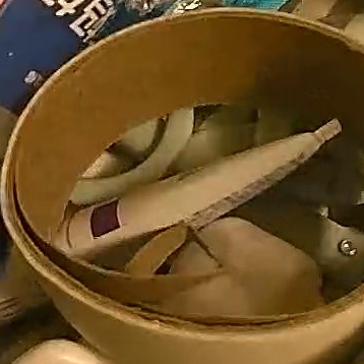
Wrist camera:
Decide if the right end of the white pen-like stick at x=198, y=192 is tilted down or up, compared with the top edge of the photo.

up

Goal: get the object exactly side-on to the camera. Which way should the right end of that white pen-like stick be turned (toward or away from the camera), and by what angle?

turn it away from the camera by 9°

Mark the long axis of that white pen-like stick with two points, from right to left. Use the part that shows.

x=343, y=132 and x=52, y=247

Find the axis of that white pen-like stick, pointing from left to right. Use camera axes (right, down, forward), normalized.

x=0.91, y=-0.37, z=-0.17

